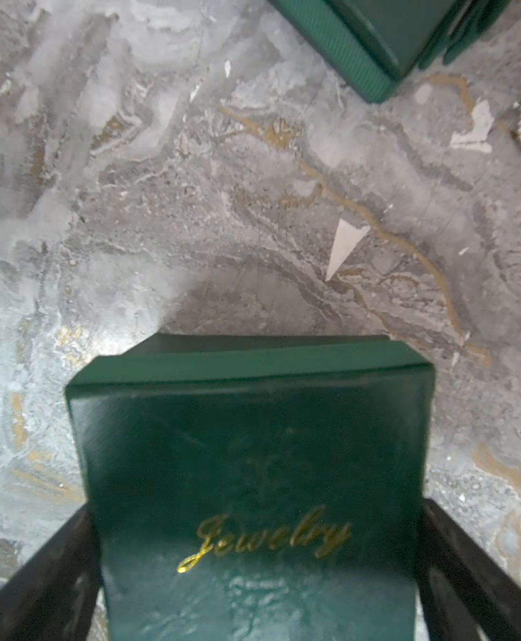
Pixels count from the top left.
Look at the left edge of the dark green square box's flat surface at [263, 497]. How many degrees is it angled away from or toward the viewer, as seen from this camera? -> 4° toward the viewer
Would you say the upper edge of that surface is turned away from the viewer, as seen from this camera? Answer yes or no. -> No
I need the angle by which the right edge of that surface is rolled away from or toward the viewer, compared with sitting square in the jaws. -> 4° away from the viewer
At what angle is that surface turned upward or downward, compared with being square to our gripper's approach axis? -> 14° upward
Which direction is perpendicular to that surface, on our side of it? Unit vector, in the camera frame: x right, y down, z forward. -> x=0.05, y=0.23, z=-0.97
